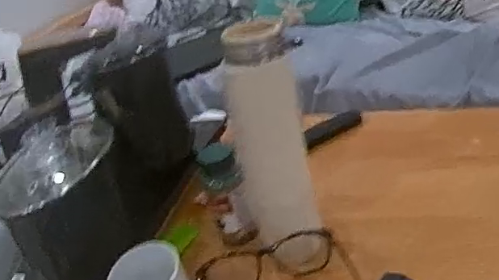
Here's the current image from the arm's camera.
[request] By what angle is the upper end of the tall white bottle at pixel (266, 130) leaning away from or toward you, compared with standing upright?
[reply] 1° toward me
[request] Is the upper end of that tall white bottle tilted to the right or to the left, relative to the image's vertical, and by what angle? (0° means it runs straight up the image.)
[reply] 9° to the left
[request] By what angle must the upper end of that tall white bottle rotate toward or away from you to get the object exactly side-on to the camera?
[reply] turn it 26° away from me
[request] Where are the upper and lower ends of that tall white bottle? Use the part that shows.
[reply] (254, 19) and (289, 239)
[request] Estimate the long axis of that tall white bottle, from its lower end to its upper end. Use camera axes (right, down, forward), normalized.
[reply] x=-0.18, y=-0.88, z=-0.43
